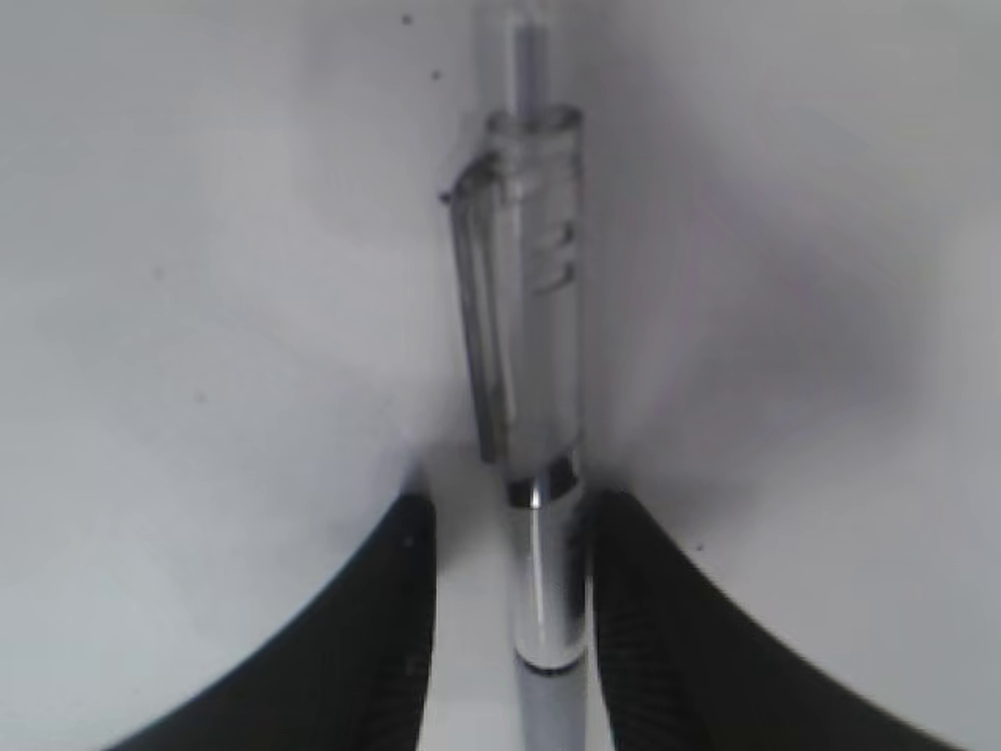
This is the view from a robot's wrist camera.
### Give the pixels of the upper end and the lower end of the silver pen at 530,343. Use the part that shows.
511,9 and 550,675

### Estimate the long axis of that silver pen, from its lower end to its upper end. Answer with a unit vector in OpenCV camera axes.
[-0.07, -0.88, -0.46]

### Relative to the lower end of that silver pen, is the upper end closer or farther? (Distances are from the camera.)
closer

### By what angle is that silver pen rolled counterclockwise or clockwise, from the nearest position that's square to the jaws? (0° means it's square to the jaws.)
counterclockwise by 4 degrees

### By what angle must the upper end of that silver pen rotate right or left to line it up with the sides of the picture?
turn it right by 3 degrees

